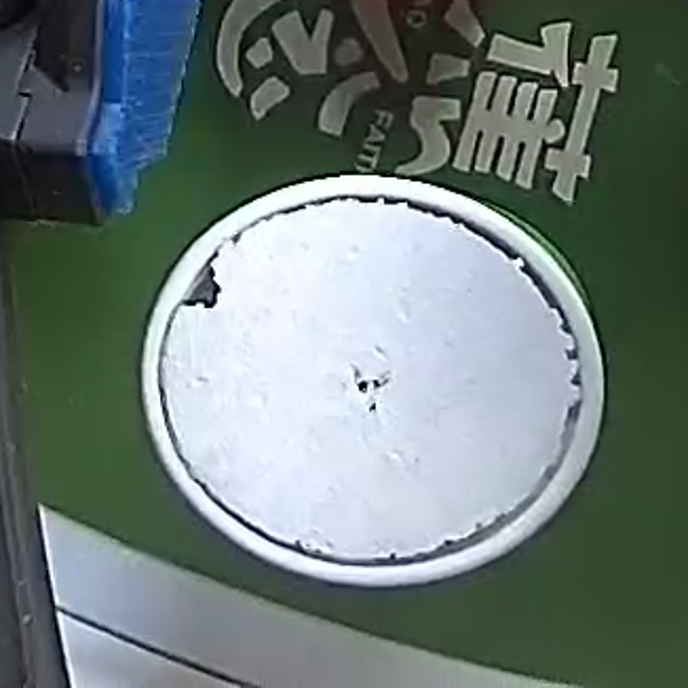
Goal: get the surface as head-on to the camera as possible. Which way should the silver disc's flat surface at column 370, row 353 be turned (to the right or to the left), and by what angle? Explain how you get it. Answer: Normal (right, down, forward): x=-0.19, y=0.11, z=-0.98
Result: turn it 10 degrees to the right
